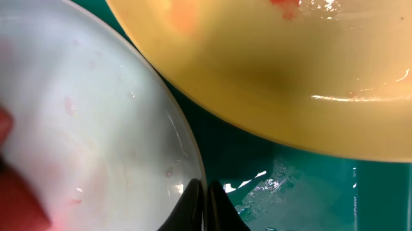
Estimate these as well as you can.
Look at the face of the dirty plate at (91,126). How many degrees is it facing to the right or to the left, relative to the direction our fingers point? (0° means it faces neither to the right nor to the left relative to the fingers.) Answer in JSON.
{"direction": "left", "degrees": 9}
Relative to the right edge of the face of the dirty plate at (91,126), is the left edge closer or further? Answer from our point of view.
Further
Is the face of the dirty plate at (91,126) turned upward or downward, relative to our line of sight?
Down
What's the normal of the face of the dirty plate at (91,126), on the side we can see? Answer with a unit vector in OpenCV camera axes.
x=-0.15, y=0.21, z=-0.97
